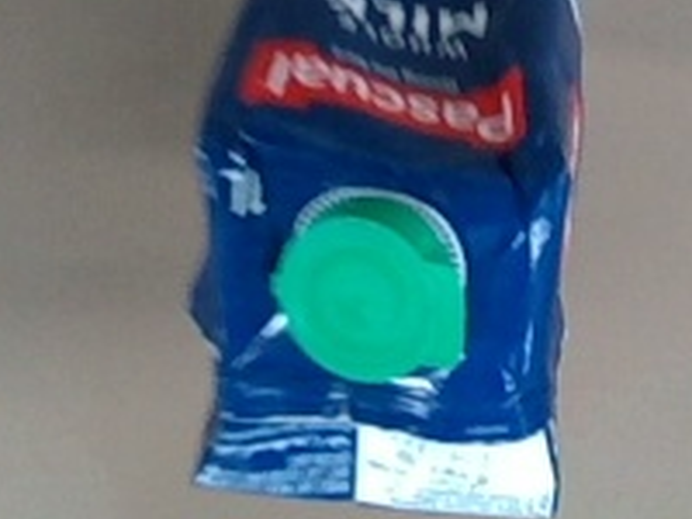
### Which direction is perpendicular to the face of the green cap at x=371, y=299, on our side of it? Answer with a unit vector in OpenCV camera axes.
(-0.22, 0.46, -0.86)

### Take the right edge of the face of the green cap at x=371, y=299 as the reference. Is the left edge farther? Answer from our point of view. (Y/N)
Y

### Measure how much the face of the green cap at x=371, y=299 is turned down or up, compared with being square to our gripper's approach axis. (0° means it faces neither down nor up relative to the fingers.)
5° down

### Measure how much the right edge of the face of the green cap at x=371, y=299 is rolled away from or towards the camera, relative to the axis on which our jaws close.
11° towards

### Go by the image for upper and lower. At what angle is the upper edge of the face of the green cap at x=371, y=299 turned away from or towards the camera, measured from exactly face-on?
29° towards

